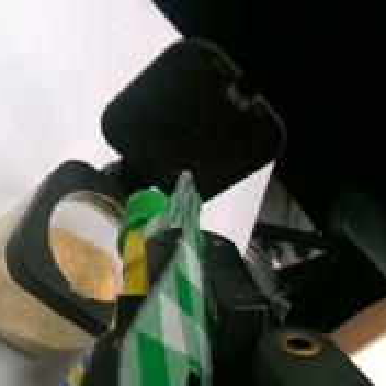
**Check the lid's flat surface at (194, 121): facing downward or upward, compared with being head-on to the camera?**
down

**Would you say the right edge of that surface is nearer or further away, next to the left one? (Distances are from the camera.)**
nearer

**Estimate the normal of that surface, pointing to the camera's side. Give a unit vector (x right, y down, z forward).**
x=-0.17, y=0.58, z=-0.79

